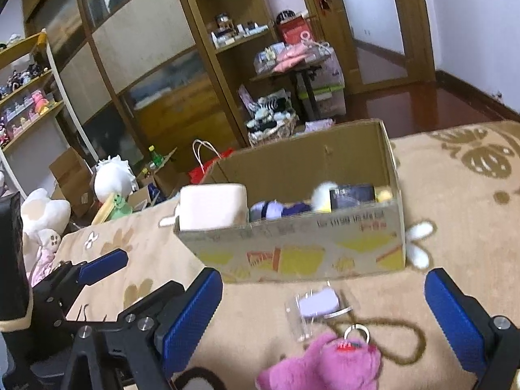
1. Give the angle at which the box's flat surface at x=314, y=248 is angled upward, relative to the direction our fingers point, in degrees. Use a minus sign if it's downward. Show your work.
Normal (right, down, forward): (-0.24, 0.68, -0.69)
Fingers: (0.24, -0.24, 0.94)
Result: -29
